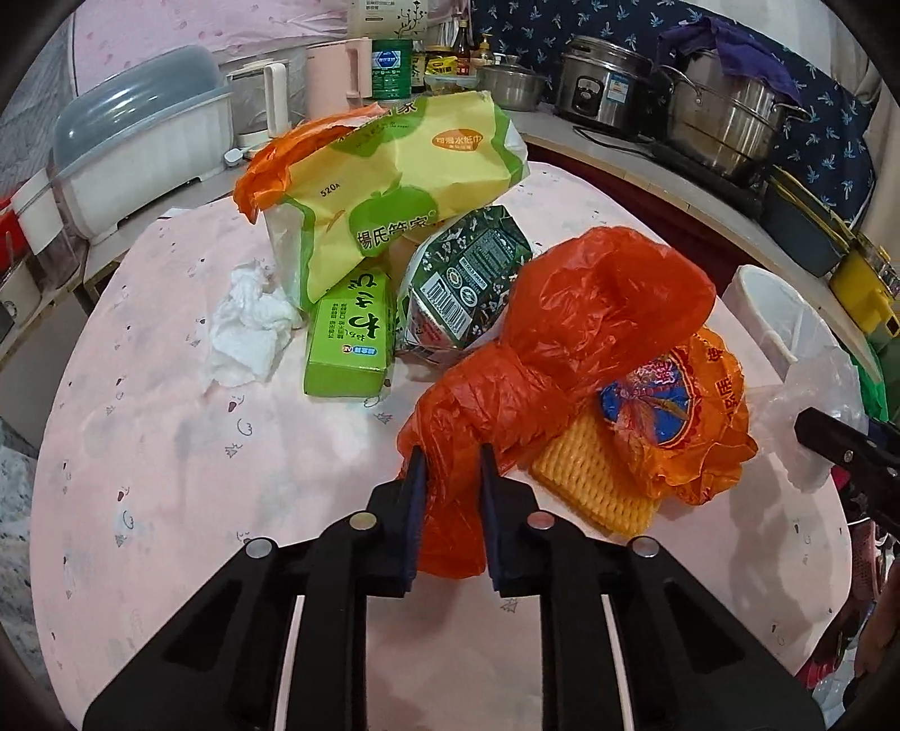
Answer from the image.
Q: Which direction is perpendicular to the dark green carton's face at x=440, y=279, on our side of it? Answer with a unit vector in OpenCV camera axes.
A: (0.67, -0.22, -0.71)
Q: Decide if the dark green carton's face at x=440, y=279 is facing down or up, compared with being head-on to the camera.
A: up
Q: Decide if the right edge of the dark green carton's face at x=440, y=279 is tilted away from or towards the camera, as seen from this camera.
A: away
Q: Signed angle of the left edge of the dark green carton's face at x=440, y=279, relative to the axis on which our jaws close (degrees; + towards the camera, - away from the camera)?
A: 41
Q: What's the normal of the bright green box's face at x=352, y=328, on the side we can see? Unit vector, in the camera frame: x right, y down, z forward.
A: (0.24, -0.66, -0.71)
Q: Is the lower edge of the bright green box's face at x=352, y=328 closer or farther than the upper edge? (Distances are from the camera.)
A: closer
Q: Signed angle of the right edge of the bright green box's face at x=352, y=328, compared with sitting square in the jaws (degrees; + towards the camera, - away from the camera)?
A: -13
